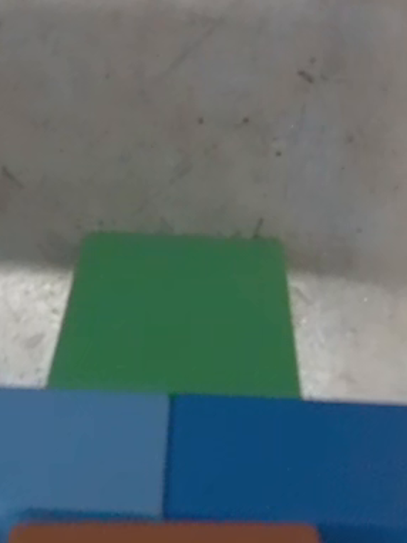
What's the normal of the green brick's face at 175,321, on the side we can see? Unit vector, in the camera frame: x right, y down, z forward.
x=0.07, y=-0.79, z=-0.61
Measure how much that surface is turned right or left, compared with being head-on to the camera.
right by 4°
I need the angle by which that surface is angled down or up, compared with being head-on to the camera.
up by 49°
